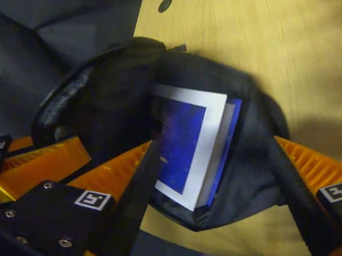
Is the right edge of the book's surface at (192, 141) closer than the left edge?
yes

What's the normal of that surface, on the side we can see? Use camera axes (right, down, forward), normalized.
(-0.75, -0.05, -0.66)

